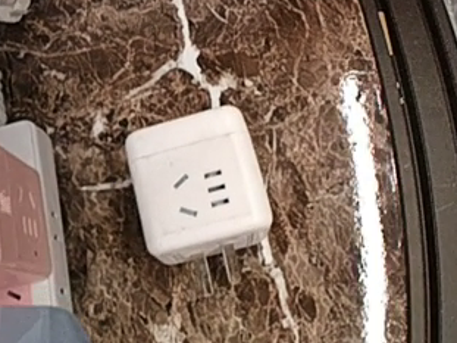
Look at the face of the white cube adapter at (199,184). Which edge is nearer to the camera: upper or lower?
the lower edge
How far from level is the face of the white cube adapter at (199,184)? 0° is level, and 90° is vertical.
1 degree
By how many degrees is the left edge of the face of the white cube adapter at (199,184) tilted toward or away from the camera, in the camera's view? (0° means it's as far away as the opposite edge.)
4 degrees away from the camera
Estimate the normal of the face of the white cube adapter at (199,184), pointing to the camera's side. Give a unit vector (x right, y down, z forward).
x=-0.02, y=-0.26, z=-0.97
